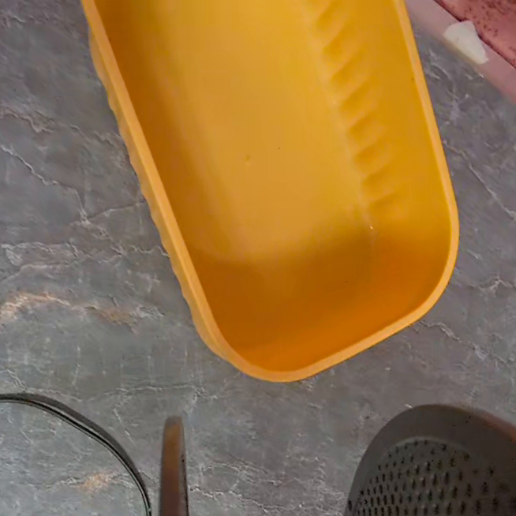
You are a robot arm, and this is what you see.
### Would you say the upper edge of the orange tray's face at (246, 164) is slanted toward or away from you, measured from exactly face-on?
away from me

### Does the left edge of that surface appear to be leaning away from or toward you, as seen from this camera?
toward me

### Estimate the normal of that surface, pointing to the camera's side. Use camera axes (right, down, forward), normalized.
x=0.37, y=-0.17, z=-0.92

